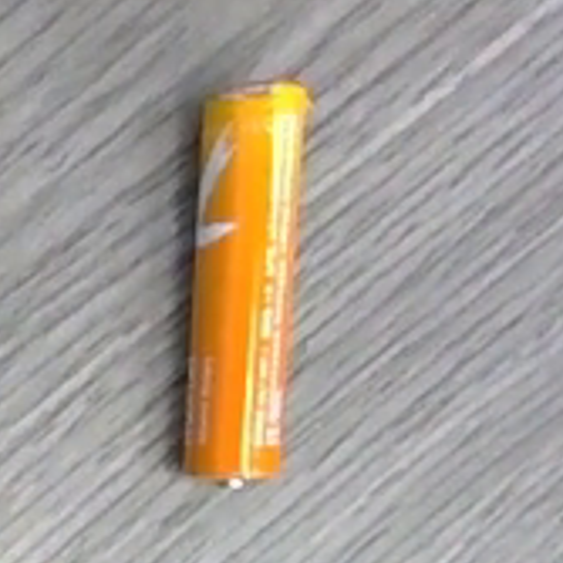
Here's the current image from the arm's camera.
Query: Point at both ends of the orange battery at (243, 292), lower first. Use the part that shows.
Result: (228, 483) and (260, 85)
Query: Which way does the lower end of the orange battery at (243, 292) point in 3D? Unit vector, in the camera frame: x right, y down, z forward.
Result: (-0.01, 1.00, -0.09)
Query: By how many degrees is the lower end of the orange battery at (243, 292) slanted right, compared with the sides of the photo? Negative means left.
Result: -5
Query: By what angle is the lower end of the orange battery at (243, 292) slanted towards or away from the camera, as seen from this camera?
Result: towards by 5°
